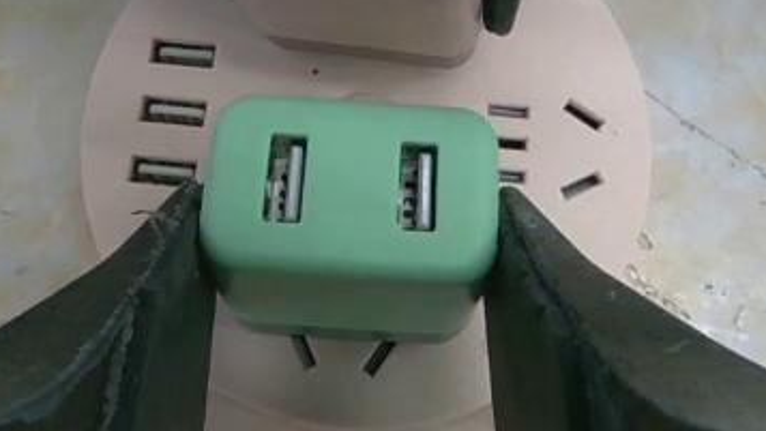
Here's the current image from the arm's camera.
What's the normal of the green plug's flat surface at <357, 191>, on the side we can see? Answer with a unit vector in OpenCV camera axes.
x=0.04, y=-0.28, z=-0.96
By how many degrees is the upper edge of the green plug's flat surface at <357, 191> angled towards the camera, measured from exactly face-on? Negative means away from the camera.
-18
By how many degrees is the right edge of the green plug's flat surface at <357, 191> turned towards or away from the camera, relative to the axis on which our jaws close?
0 degrees
